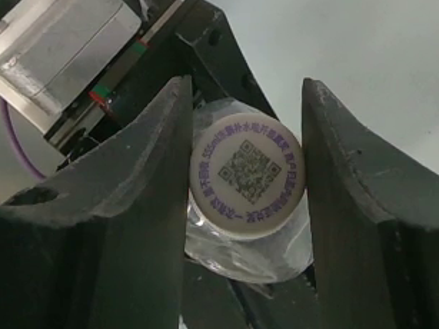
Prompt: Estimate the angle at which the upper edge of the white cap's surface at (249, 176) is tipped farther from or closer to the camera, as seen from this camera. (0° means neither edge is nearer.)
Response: 4° farther

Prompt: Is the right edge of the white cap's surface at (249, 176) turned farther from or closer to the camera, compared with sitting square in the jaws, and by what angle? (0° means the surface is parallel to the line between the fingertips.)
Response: 6° farther

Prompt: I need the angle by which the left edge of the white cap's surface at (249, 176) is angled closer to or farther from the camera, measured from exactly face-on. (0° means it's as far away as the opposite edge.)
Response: 5° closer

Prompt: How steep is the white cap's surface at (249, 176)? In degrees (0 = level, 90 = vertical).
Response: 39°

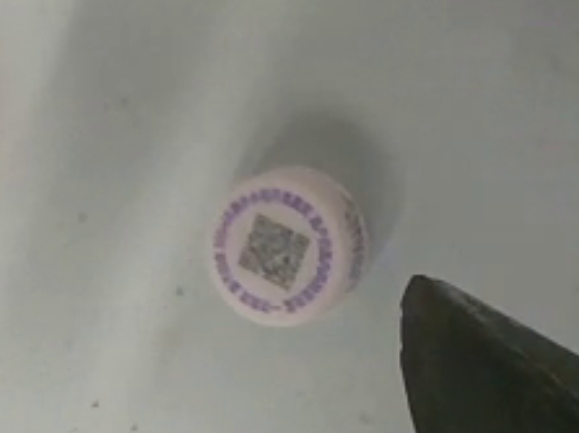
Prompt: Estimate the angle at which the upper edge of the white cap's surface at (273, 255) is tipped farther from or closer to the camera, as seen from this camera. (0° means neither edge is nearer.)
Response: 3° closer

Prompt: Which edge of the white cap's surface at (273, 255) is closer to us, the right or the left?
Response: right

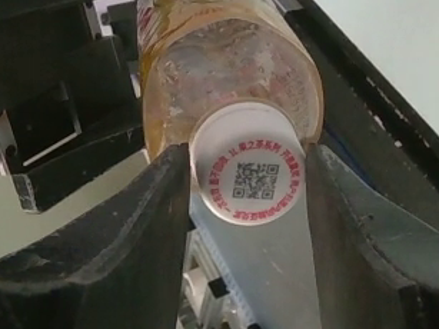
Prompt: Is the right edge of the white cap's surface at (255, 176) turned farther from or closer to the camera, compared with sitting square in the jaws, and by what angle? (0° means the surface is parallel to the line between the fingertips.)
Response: 8° farther

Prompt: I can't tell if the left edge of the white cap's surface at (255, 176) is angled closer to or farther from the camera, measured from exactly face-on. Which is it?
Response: closer

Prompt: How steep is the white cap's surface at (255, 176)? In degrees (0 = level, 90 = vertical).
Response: 67°

